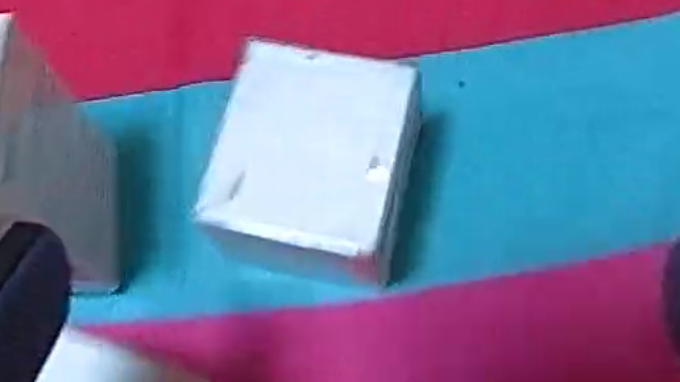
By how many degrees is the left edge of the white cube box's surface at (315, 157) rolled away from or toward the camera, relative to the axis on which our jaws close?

5° away

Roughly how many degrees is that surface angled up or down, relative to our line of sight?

21° up

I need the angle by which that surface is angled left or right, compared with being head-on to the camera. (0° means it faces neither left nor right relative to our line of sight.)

9° left

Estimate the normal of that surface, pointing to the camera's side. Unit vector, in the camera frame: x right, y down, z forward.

(-0.11, -0.31, -0.94)

